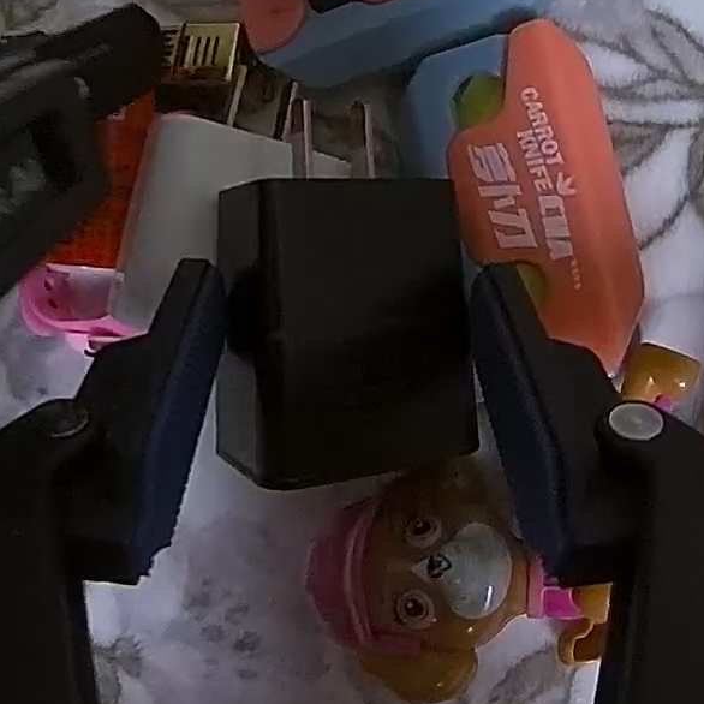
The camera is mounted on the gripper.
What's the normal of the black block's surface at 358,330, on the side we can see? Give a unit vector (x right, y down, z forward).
[0.39, -0.01, -0.92]
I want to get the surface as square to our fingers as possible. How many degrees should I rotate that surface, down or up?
Turn it down by 36 deg.
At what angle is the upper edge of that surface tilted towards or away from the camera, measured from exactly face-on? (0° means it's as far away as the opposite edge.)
Away by 2 deg.
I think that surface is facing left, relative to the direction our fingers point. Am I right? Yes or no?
No.
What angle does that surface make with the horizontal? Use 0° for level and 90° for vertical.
42 deg.
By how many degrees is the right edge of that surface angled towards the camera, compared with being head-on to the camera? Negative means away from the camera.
-23
